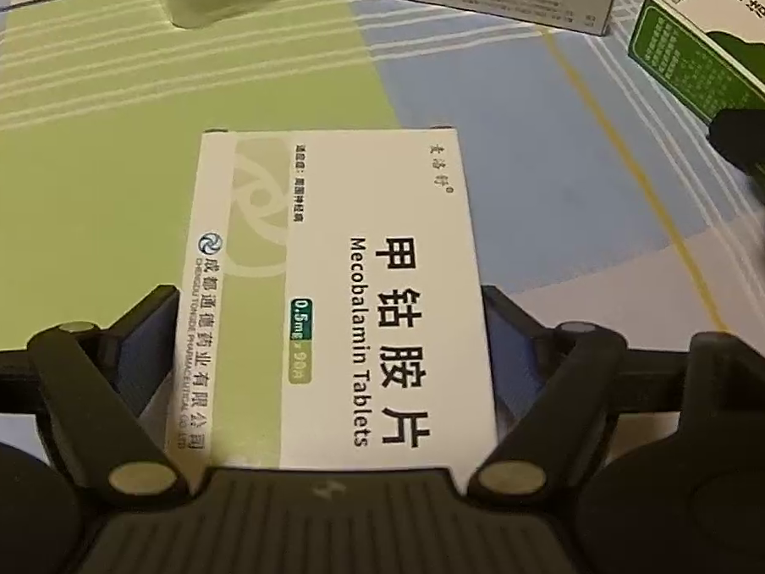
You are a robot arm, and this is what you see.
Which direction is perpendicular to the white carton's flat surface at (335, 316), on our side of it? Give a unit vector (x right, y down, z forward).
(0.03, -0.44, -0.90)
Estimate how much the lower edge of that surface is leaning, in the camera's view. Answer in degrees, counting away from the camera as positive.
-23
